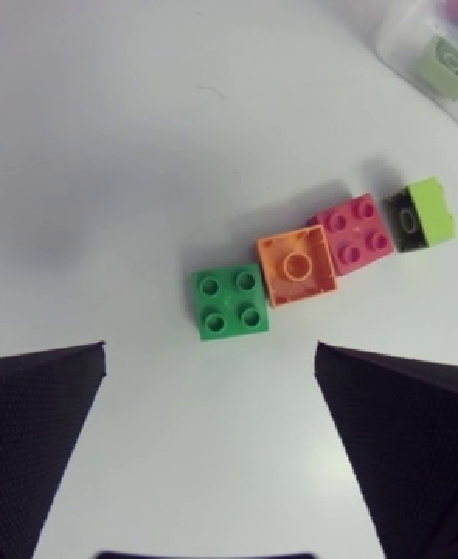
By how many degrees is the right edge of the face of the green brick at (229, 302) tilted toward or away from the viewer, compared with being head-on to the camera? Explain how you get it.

Normal (right, down, forward): x=0.01, y=0.00, z=-1.00
Result: 1° away

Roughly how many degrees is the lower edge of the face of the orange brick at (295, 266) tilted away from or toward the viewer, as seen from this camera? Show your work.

Normal (right, down, forward): x=0.07, y=-0.08, z=-0.99
Result: 7° toward

